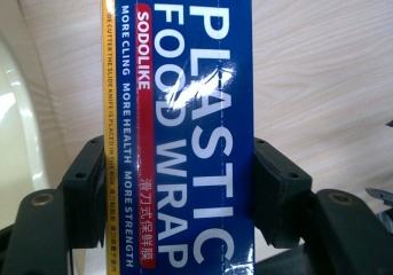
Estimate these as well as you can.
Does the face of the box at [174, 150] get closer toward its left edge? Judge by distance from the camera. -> yes
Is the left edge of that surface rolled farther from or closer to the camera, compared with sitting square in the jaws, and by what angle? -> 4° closer to the camera
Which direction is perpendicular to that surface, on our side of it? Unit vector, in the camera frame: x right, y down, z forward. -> (0.25, -0.02, -0.97)
